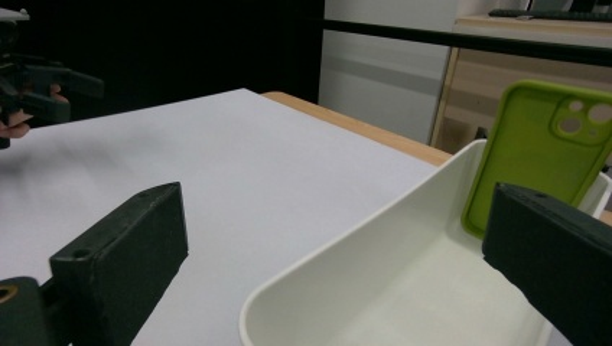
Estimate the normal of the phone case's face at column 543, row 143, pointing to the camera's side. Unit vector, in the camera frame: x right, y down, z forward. x=-0.72, y=0.30, z=-0.63
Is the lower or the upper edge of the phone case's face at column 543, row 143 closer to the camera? upper
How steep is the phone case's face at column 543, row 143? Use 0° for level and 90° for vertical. 88°
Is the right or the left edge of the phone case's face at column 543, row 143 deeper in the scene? left
